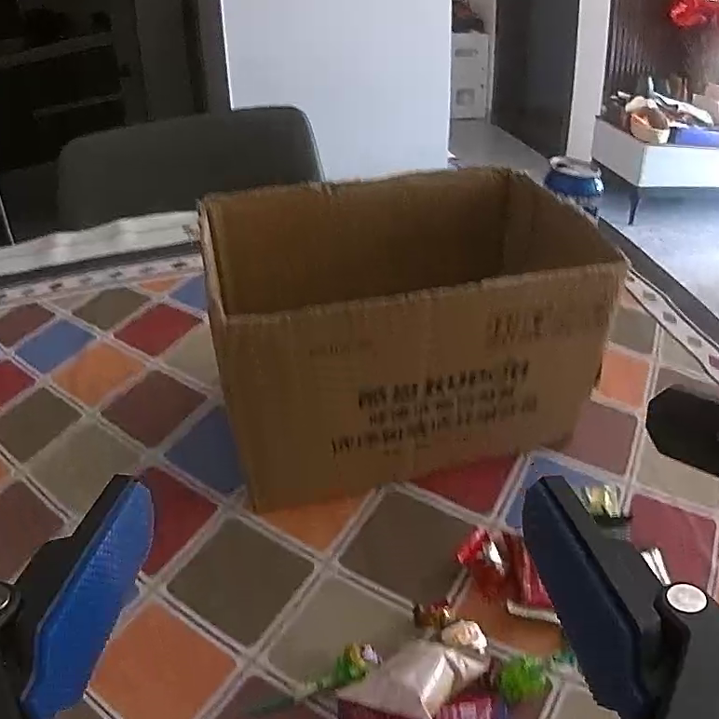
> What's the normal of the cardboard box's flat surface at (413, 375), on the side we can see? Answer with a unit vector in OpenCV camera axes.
(0.25, 0.64, -0.73)
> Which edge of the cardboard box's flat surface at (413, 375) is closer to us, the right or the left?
left
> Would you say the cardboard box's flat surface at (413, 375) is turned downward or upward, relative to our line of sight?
down
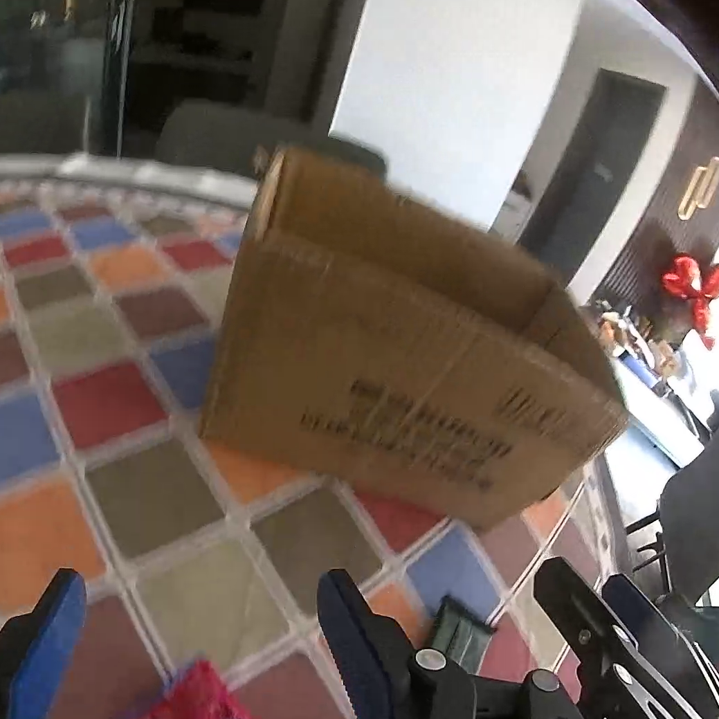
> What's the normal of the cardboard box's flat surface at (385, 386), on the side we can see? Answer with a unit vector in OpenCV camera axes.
(-0.03, 0.66, -0.75)
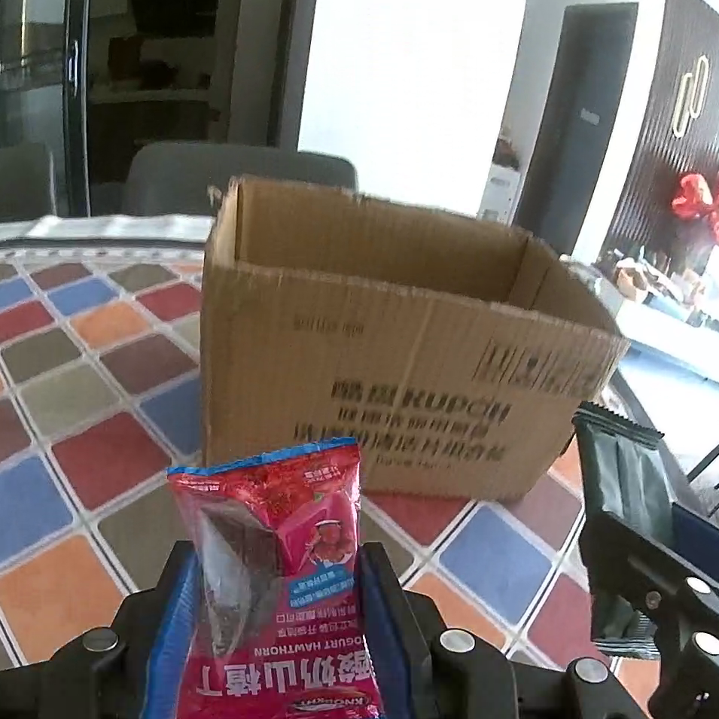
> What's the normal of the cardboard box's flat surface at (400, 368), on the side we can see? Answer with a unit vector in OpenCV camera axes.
(0.09, 0.61, -0.79)
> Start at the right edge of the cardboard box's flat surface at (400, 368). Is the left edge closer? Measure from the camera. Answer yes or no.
yes
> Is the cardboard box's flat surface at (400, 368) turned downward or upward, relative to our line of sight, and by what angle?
39 degrees down
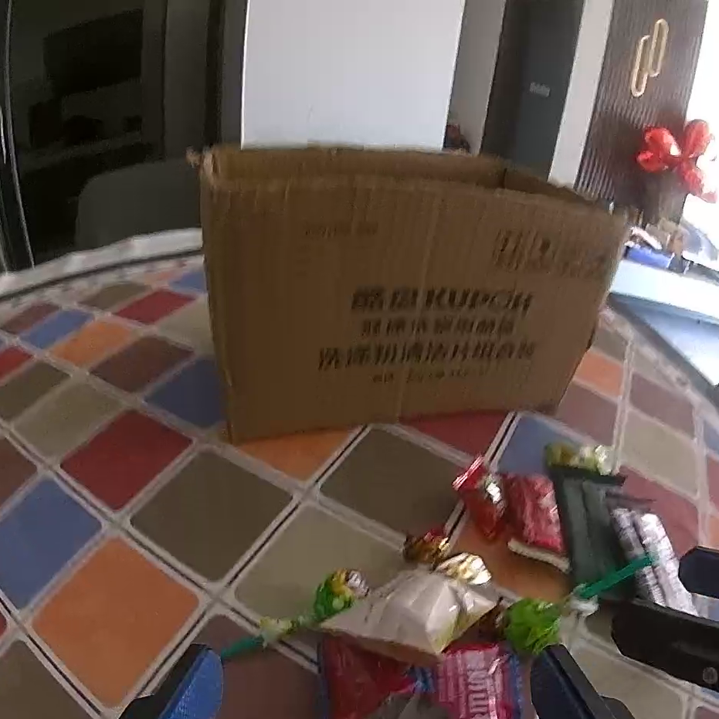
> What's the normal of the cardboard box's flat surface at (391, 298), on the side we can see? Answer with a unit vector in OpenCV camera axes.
(0.25, 0.56, -0.79)
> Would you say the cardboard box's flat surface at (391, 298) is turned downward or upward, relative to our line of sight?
down
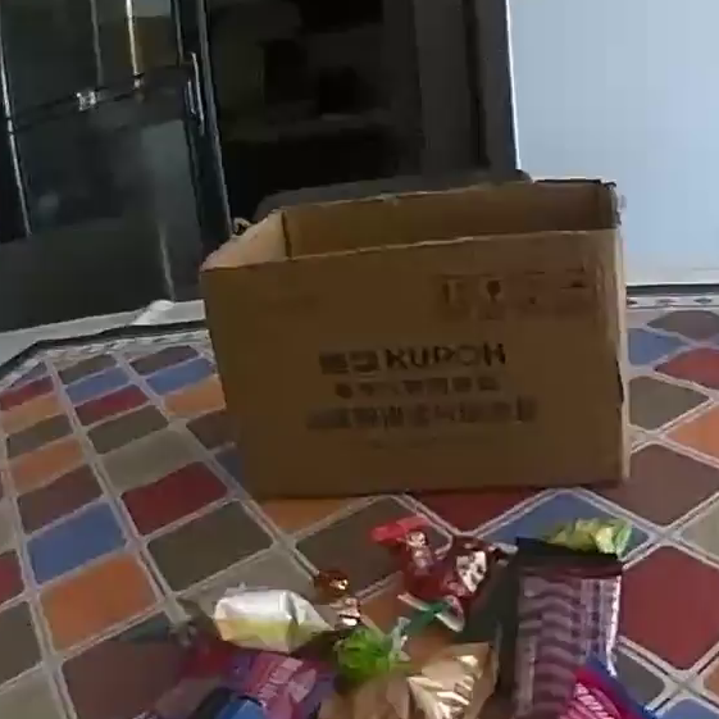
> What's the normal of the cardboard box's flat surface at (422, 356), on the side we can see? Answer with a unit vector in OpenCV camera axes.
(-0.25, 0.42, -0.87)
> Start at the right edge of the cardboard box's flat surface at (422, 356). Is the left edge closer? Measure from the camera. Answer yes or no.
no
